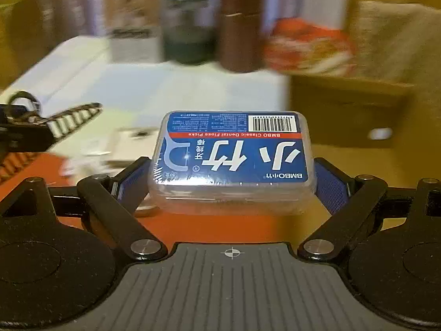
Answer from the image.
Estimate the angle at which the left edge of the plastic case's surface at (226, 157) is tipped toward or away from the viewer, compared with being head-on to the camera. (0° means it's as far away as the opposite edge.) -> 3 degrees away.
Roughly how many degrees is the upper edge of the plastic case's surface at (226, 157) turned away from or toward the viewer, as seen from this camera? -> 32 degrees away.
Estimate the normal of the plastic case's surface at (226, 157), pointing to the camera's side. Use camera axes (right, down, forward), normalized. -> x=-0.07, y=-0.51, z=-0.86
